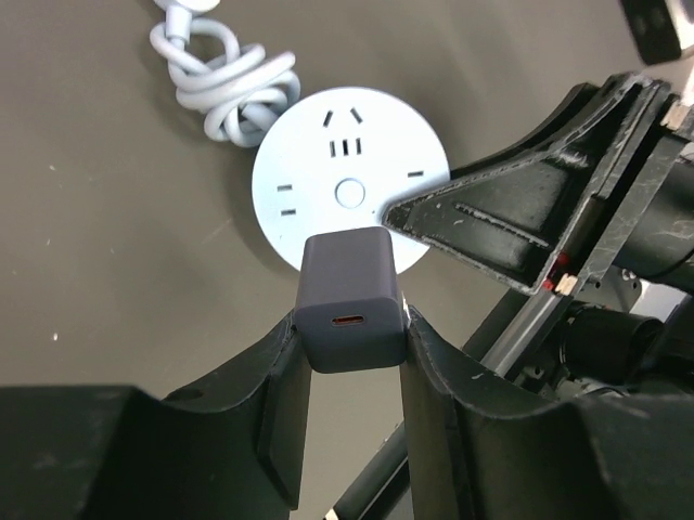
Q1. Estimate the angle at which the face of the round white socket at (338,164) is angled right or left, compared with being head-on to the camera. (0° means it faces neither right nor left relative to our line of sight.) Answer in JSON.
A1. {"direction": "left", "degrees": 4}

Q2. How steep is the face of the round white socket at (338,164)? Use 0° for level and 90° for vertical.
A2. 32 deg.

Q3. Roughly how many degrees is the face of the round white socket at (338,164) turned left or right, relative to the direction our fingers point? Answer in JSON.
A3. {"direction": "left", "degrees": 1}

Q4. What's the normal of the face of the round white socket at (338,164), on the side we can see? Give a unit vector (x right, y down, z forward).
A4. [-0.05, 0.29, -0.95]

